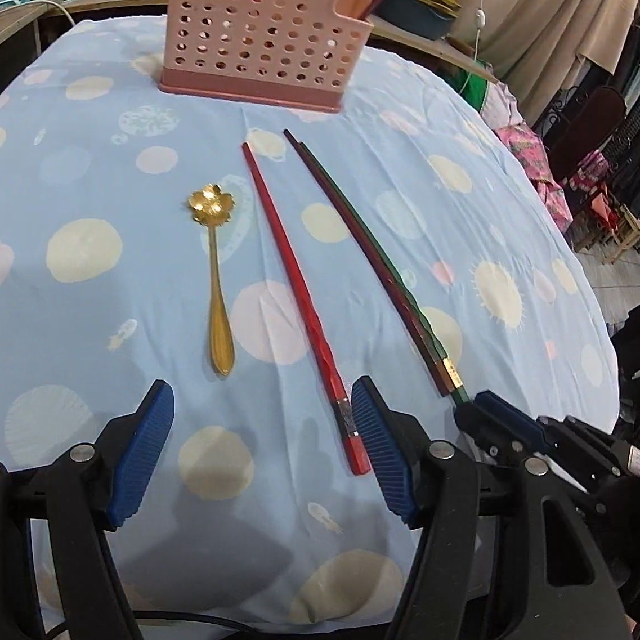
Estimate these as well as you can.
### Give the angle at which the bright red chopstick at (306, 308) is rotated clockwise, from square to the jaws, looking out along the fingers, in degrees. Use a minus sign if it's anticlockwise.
-20

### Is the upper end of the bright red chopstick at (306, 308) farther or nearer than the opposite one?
Farther.

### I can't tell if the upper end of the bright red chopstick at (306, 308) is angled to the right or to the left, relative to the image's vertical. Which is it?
Left.

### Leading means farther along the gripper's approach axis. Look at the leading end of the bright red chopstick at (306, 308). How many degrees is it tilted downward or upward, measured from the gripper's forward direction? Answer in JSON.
{"direction": "up", "degrees": 46}

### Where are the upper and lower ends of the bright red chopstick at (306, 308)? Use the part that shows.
(244, 143) and (362, 475)

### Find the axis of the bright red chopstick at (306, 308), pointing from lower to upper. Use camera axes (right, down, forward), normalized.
x=-0.33, y=-0.88, z=0.33

